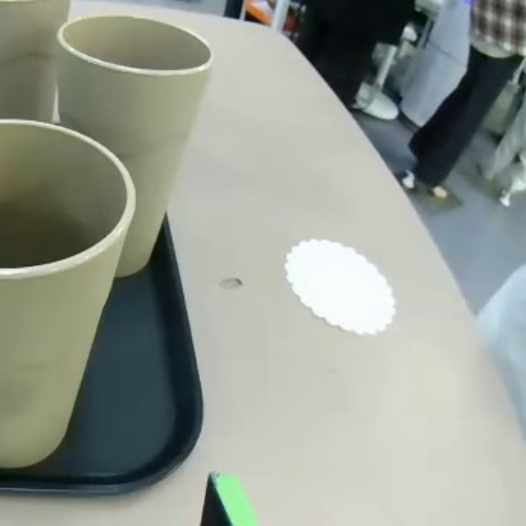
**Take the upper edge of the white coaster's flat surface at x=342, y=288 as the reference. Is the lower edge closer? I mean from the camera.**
yes

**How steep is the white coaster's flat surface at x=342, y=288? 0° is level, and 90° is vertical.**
0°

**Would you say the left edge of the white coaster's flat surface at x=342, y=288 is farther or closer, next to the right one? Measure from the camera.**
closer

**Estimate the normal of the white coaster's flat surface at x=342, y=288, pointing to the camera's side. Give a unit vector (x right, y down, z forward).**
x=0.33, y=-0.70, z=-0.63

